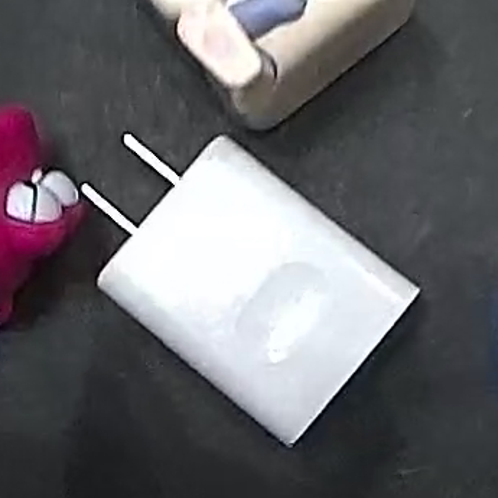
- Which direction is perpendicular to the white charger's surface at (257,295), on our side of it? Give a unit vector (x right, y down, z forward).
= x=-0.13, y=-0.03, z=-0.99
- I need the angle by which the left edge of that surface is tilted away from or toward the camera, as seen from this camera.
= 7° away
